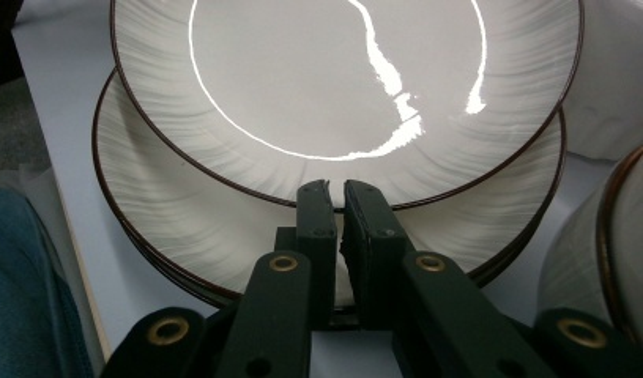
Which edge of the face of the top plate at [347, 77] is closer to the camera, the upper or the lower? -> Lower
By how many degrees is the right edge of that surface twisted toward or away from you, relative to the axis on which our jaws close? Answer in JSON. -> {"direction": "none", "degrees": 0}
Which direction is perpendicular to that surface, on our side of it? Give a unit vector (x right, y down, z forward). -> x=0.05, y=-0.25, z=-0.97
